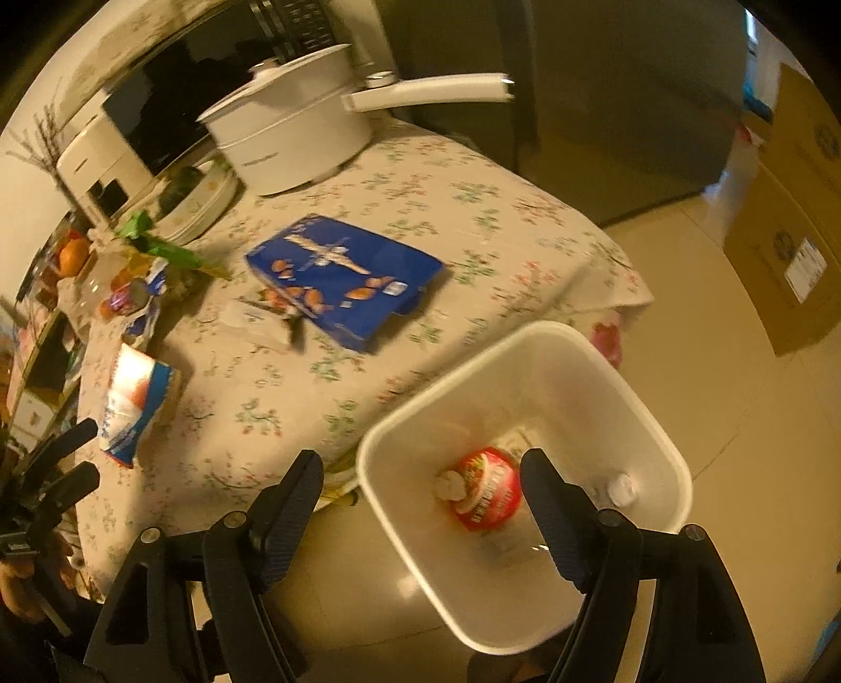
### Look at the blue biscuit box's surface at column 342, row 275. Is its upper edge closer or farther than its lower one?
farther

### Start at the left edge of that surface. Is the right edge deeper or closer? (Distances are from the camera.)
closer

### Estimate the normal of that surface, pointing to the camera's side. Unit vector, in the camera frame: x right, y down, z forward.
(-0.10, -0.59, -0.80)

